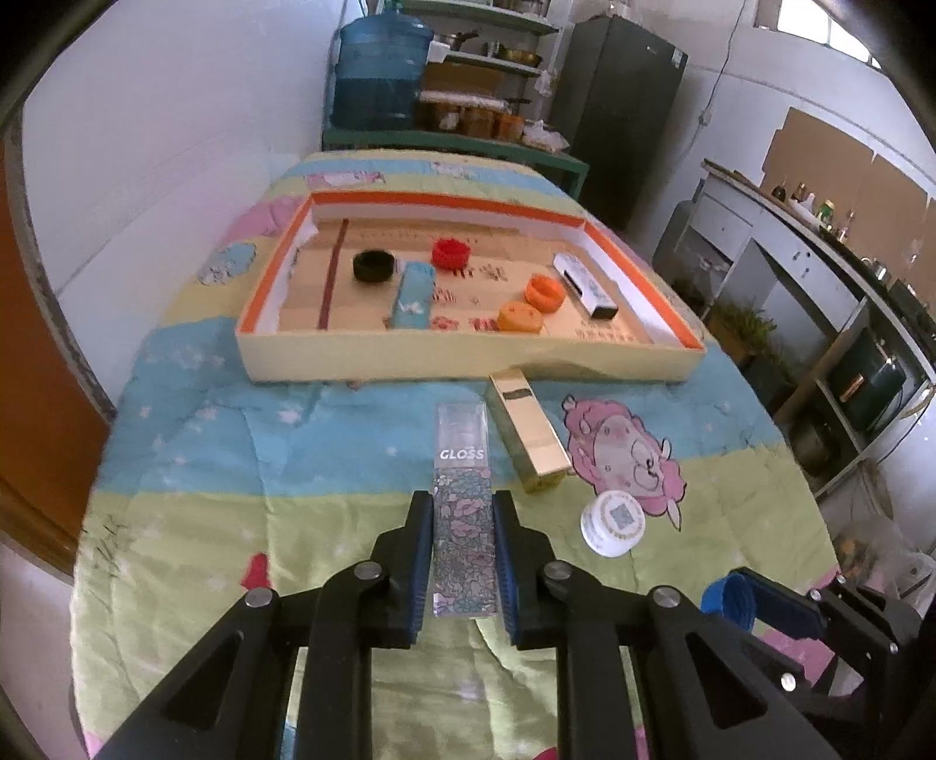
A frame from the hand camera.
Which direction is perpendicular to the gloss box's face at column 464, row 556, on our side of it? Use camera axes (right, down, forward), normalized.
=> [0.05, -0.54, -0.84]
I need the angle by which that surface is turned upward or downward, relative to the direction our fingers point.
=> upward by 44 deg
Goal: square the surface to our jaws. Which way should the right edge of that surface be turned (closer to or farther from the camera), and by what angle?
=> turn it closer to the camera by 1 deg
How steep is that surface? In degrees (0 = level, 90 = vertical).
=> 14 deg
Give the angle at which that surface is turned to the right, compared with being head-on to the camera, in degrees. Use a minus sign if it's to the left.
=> 2
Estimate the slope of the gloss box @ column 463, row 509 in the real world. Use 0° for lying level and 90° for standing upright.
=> 7 deg
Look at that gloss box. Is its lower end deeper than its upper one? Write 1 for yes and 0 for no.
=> 0
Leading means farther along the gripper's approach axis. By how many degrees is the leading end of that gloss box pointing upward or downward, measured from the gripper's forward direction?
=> upward by 42 deg
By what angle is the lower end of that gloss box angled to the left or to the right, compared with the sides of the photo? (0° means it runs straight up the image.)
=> to the right by 2 deg
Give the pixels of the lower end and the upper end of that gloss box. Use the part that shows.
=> column 466, row 618 and column 460, row 398
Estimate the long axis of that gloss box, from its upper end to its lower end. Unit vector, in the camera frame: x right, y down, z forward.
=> [0.03, 0.80, -0.60]
